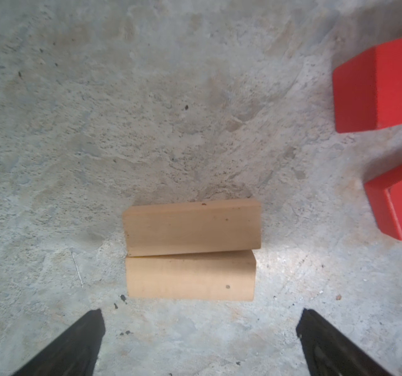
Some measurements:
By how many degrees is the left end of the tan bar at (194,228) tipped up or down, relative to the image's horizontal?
down by 3°
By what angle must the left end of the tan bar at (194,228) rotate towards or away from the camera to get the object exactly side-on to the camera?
turn it towards the camera by 7°
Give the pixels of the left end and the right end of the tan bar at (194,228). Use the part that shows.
(122,233) and (262,224)
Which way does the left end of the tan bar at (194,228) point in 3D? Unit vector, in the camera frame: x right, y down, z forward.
(-1.00, 0.06, 0.06)
